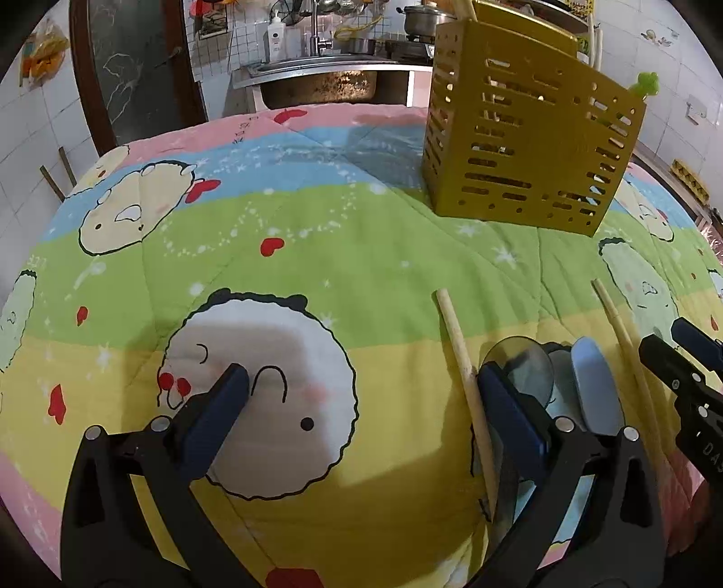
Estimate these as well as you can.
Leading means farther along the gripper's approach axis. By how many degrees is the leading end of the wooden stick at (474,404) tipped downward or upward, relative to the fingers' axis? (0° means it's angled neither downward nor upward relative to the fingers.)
38° upward
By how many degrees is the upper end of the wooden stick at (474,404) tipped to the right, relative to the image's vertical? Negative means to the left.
-14
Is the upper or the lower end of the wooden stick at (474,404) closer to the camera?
the lower end
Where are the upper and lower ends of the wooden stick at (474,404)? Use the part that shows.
(441,289) and (496,518)
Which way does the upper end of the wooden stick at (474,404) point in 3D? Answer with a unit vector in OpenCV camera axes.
[-0.11, -0.81, 0.58]
